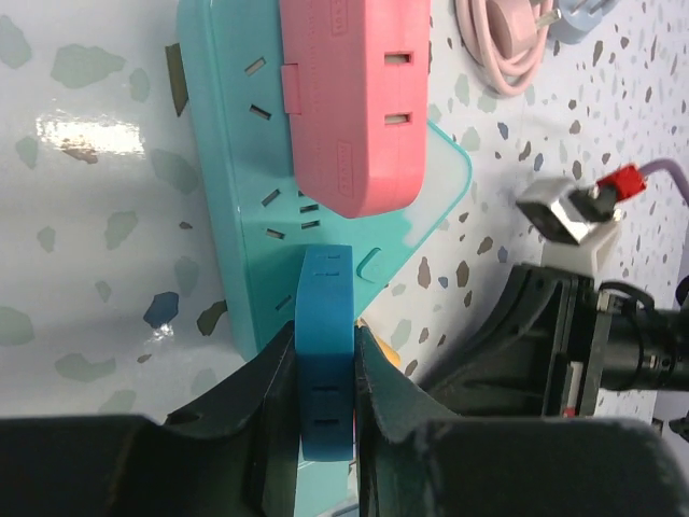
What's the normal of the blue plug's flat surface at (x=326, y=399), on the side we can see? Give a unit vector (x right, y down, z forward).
(0.04, 0.25, -0.97)

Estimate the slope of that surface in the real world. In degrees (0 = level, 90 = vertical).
36 degrees

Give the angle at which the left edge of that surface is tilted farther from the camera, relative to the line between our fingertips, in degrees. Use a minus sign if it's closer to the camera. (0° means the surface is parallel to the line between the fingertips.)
-2

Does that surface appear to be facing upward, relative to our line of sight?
no

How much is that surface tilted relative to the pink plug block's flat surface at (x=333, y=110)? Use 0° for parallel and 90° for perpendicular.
58 degrees

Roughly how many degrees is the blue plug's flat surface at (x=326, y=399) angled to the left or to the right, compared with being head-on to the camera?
0 degrees

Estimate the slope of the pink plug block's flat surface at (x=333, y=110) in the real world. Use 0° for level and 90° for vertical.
86 degrees

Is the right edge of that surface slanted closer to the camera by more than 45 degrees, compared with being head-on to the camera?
yes

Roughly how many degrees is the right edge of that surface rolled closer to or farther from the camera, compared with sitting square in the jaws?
55 degrees closer

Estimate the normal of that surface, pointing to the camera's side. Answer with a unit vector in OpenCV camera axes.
(-0.82, 0.26, -0.51)

